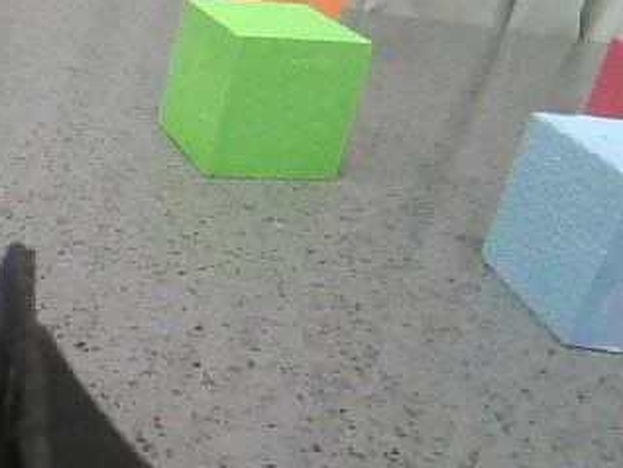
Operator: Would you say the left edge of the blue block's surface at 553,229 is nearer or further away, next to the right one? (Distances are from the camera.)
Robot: Further away
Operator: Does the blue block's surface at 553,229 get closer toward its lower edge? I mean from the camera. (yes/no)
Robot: Yes
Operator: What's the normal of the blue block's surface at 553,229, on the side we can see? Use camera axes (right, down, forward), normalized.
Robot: x=-0.92, y=-0.09, z=-0.38
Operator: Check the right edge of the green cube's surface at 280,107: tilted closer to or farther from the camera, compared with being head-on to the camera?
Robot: Farther from the camera
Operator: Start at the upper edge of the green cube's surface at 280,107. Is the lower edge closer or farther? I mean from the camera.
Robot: Farther
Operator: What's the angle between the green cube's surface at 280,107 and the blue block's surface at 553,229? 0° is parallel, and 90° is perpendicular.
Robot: 81°
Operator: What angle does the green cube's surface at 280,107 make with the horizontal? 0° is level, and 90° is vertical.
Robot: 90°
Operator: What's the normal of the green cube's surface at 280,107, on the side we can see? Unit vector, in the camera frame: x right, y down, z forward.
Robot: x=0.43, y=0.47, z=-0.77
